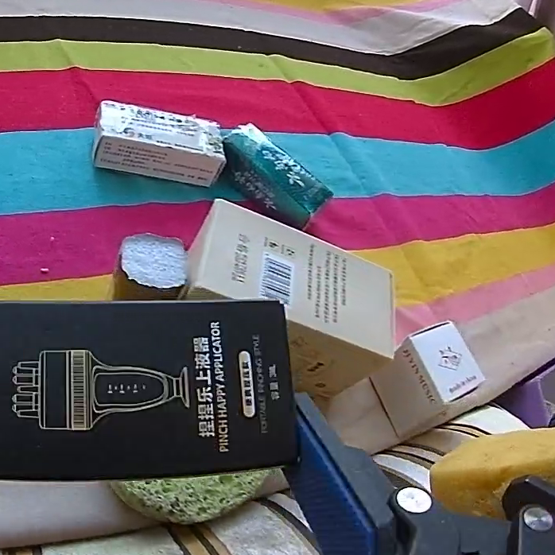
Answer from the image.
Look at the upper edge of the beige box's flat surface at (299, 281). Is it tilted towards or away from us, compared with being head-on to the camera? Away.
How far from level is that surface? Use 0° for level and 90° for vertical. 0 degrees.
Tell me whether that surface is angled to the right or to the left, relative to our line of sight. Right.
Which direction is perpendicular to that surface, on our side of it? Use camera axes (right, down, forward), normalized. x=0.45, y=-0.53, z=-0.72
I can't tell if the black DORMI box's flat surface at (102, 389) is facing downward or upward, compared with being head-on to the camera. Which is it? Up.
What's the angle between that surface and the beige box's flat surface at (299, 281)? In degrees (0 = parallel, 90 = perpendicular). 12 degrees.
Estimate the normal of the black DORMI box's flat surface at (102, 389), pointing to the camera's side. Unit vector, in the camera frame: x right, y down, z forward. x=0.37, y=-0.38, z=-0.85
